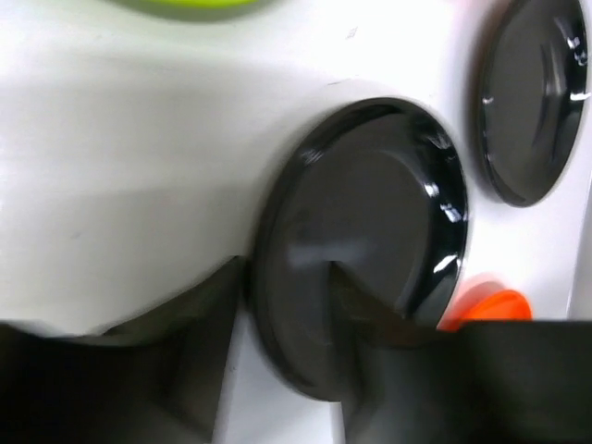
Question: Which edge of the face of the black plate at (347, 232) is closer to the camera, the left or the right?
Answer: The left edge.

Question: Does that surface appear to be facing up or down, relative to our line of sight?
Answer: Down.

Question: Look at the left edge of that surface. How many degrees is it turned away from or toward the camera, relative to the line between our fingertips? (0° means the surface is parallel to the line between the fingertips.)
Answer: Toward the camera by 35 degrees.

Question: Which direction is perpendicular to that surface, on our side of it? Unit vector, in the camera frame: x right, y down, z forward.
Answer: (0.56, 0.20, -0.80)

